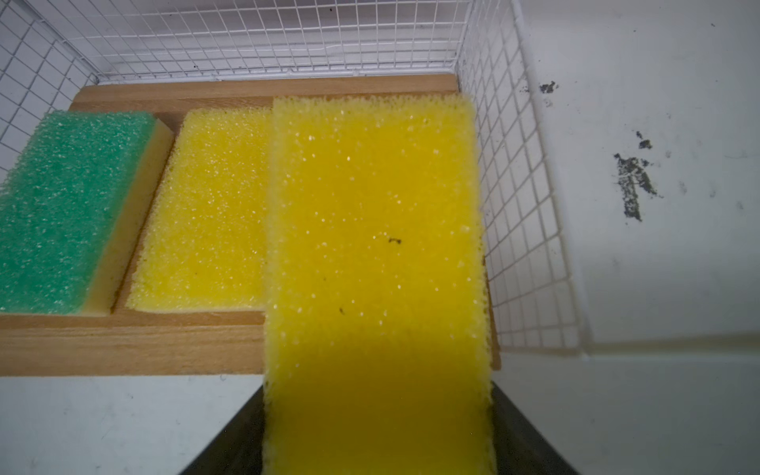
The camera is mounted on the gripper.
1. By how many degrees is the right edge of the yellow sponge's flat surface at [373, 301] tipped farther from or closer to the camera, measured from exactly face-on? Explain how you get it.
Normal (right, down, forward): [-0.02, -0.13, -0.99]
Result: 3° closer to the camera
